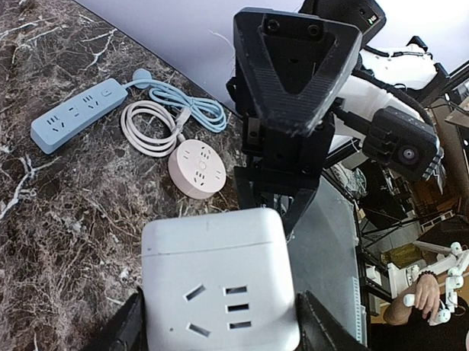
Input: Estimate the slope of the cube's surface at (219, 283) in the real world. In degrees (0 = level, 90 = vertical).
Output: 43 deg
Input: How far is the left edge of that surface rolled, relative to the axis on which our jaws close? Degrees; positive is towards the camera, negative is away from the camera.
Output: -2
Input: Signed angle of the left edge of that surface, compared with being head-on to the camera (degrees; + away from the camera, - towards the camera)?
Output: 3
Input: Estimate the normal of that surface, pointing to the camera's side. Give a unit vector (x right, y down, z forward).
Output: [0.00, -0.41, -0.91]
